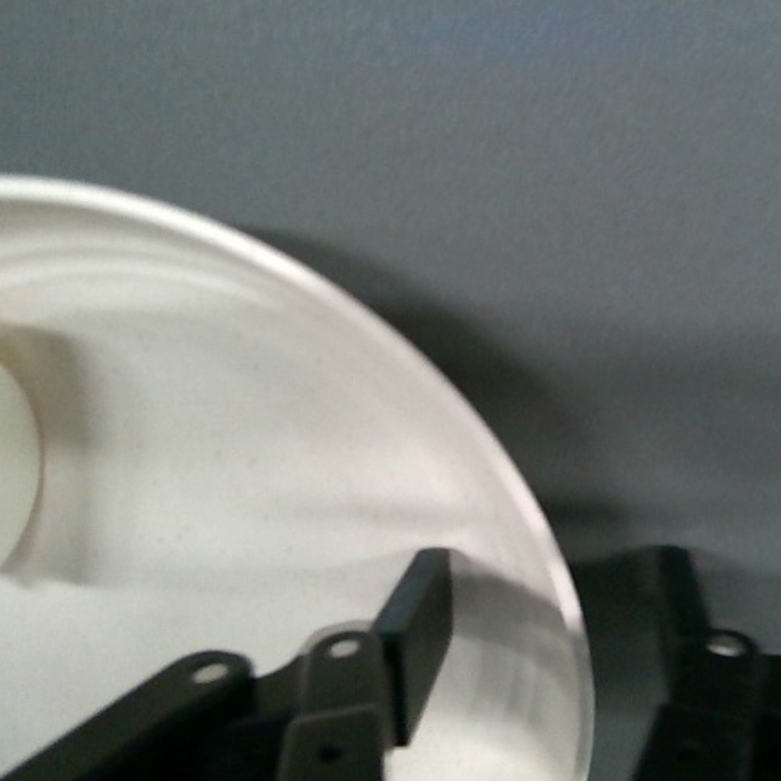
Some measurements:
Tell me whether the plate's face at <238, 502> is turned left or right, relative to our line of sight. left
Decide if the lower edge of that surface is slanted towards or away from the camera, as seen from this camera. away
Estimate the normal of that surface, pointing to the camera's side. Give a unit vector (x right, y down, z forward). (-0.36, 0.32, -0.88)
